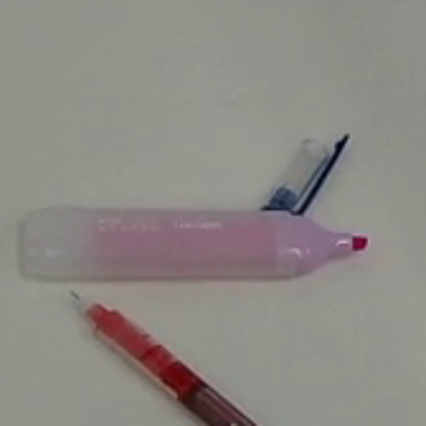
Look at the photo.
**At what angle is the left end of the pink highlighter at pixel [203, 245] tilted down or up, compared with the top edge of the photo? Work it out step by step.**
Ends: left [19, 243]; right [366, 247]
Result: Up by 1°

